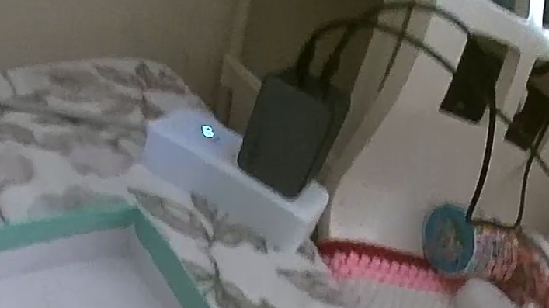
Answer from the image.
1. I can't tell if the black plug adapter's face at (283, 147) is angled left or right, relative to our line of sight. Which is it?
Left
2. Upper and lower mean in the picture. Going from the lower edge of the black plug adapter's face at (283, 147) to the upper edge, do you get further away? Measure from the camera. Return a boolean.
False
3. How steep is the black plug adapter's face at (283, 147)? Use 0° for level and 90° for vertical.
88°
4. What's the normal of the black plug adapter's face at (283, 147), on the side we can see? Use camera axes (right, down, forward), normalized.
[-0.37, 0.35, -0.86]
